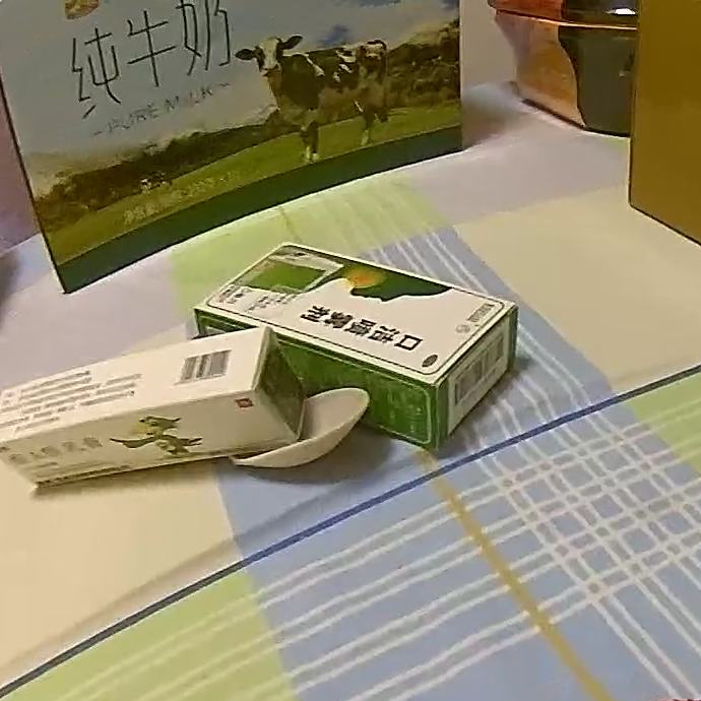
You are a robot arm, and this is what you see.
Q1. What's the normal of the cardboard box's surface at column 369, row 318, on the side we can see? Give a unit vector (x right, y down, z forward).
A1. x=-0.11, y=-0.80, z=-0.59

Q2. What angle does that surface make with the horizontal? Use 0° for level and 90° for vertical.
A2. 6 deg

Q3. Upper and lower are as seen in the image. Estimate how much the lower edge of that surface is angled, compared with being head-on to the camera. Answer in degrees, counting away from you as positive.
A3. -56

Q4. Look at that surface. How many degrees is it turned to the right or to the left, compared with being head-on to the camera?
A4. 9 deg left

